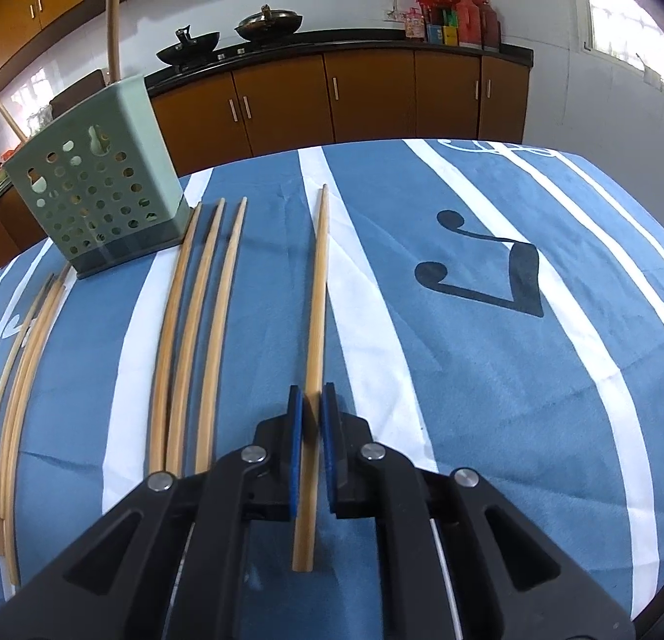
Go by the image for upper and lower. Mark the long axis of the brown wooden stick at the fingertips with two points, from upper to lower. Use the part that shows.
324,184 and 302,571

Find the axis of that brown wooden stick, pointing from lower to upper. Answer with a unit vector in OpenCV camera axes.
[0.01, -0.78, 0.63]

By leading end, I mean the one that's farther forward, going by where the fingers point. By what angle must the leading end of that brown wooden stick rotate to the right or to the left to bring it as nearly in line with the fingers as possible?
Turn it 4 degrees left.

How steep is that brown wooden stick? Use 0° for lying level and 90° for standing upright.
1 degree.

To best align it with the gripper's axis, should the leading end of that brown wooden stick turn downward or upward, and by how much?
Turn it 37 degrees down.

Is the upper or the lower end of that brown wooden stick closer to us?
Lower.

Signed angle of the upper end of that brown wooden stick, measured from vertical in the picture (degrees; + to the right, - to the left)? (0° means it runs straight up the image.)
3

